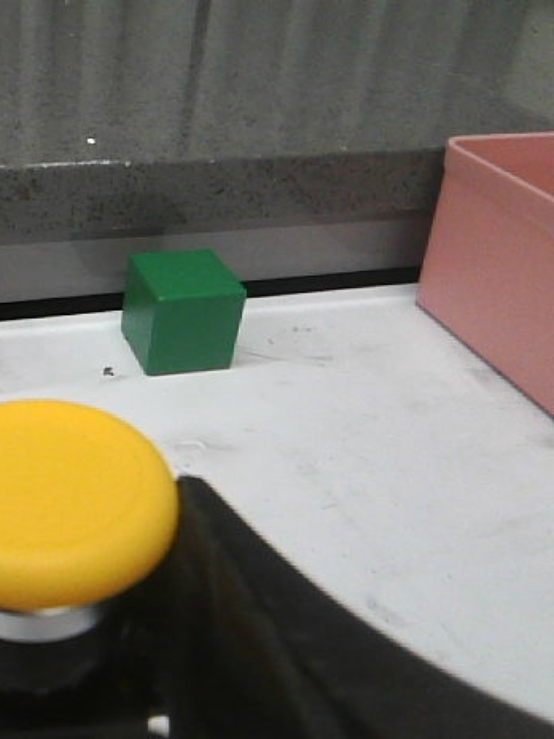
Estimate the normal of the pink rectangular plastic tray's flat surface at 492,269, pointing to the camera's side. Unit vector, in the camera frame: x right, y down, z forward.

(-0.88, 0.17, -0.44)

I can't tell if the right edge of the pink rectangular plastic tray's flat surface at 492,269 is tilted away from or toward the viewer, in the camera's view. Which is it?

Toward.

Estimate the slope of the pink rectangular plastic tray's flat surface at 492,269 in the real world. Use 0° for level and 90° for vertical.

86°.

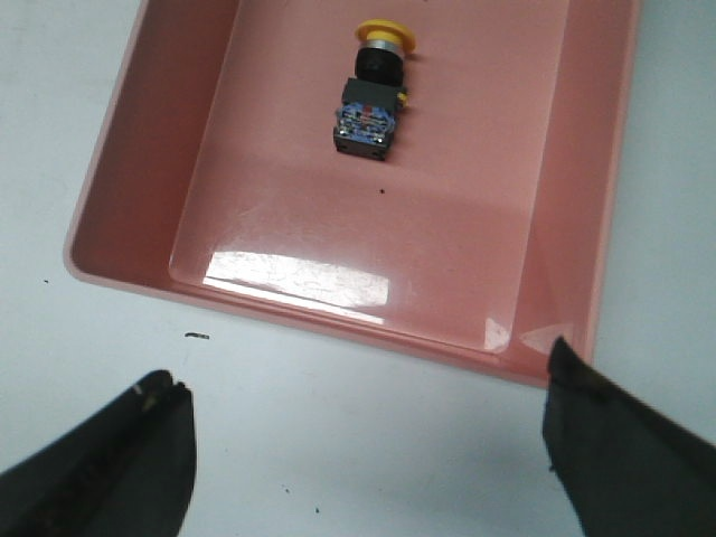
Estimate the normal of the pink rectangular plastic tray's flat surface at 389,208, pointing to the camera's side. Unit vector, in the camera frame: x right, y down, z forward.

(0.01, -0.14, -0.99)

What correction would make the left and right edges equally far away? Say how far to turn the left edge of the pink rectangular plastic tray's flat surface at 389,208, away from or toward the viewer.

Turn it away from the viewer by 4°.

